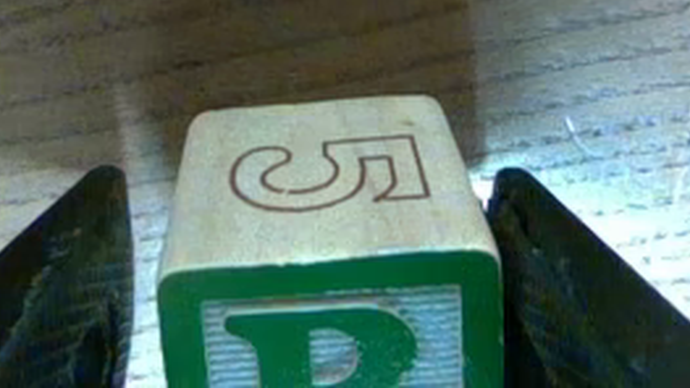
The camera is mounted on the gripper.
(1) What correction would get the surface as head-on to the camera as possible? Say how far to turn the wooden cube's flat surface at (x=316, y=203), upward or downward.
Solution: turn it down by 55 degrees
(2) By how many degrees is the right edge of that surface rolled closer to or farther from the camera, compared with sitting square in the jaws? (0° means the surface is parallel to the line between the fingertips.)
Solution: closer by 5 degrees
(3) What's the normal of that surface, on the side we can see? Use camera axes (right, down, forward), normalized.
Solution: [-0.06, -0.82, -0.57]
